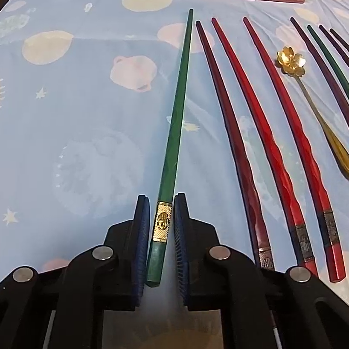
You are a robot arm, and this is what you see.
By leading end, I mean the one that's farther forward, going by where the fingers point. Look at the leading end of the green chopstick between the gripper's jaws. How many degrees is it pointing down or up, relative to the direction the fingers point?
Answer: up by 38 deg
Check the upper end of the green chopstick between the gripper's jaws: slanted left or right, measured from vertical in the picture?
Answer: right
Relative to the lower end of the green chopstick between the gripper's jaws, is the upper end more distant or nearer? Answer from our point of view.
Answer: more distant
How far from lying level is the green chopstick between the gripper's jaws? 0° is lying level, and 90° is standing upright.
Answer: 0 deg
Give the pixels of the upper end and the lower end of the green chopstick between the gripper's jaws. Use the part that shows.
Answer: column 191, row 8 and column 151, row 286
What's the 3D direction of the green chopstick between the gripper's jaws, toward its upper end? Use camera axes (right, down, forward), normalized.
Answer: [0.12, -0.88, 0.47]
